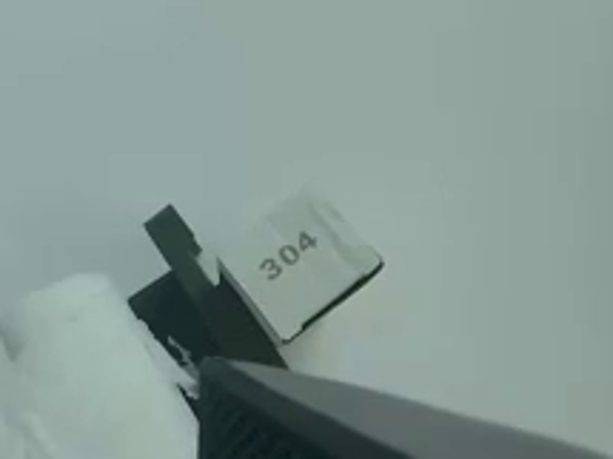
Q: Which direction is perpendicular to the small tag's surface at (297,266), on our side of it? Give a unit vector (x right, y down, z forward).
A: x=0.12, y=-0.34, z=-0.93
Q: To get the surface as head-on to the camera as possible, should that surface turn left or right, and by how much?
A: Turn it left by 7 degrees.
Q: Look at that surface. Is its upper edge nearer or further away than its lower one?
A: Further away.
